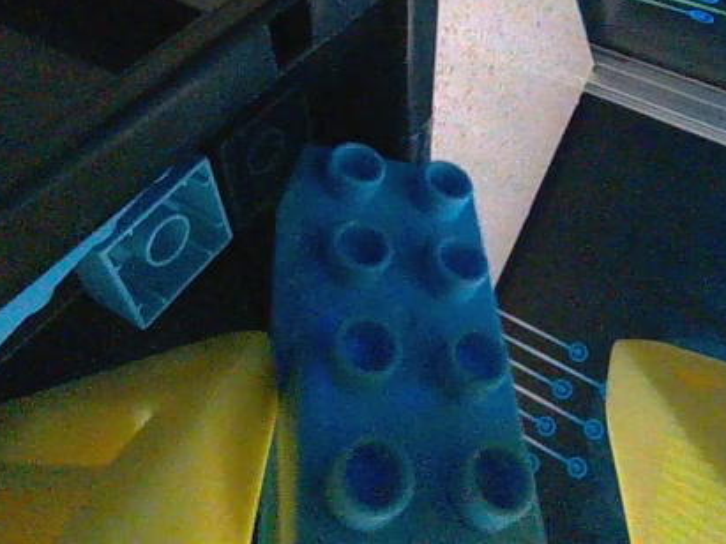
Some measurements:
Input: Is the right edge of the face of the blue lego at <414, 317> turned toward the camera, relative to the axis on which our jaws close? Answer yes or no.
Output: no
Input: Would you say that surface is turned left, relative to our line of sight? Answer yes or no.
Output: no
